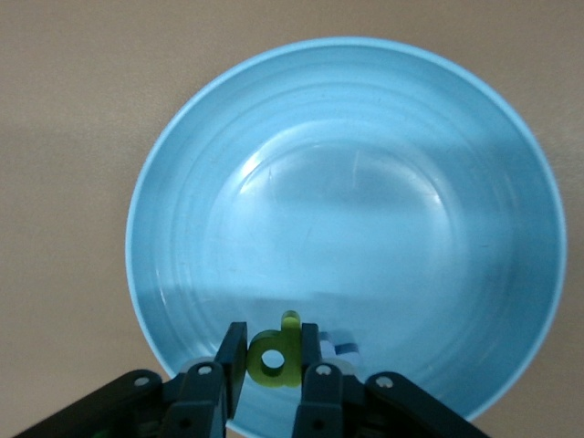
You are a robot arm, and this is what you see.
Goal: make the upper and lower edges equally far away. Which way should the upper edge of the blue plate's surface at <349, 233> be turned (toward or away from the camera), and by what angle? Turn it away from the camera by 13°.
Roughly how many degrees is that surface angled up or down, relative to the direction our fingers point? Down by 6°.
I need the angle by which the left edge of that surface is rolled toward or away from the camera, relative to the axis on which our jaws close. Away by 3°.
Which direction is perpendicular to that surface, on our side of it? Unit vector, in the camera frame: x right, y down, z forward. [-0.06, 0.18, -0.98]
